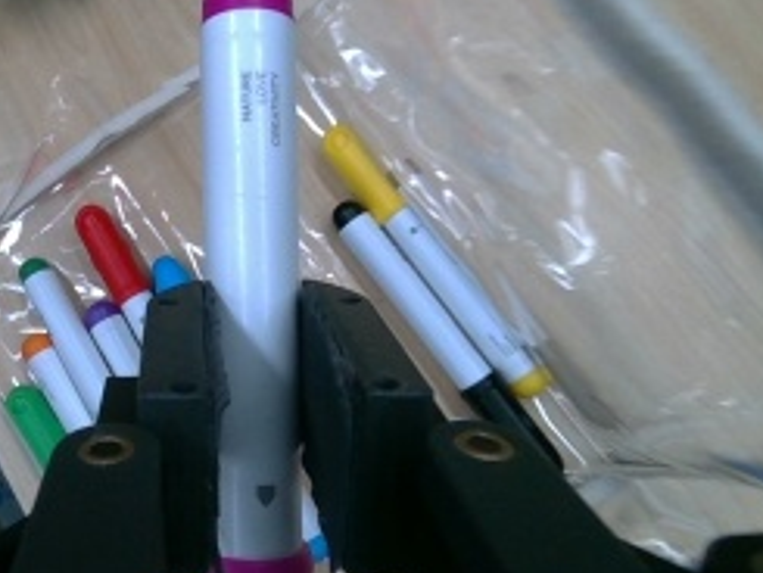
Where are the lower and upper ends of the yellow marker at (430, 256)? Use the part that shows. (538, 392) and (329, 131)
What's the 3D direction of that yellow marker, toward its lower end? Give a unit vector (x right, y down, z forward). x=0.60, y=0.80, z=-0.04
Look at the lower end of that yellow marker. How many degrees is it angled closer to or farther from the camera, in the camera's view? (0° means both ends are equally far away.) closer to the camera by 2 degrees
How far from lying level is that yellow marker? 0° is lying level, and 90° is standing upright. 1 degree
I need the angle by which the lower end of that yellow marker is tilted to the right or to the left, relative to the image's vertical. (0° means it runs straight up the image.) to the right by 39 degrees
